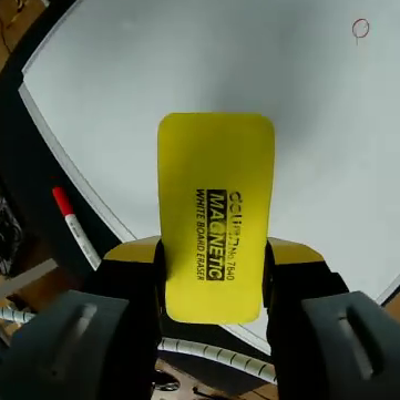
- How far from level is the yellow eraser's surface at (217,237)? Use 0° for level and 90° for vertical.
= 6 deg
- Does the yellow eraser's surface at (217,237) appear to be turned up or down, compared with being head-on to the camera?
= down
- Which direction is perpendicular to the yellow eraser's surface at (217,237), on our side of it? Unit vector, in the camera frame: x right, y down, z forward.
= (-0.07, 0.25, -0.96)
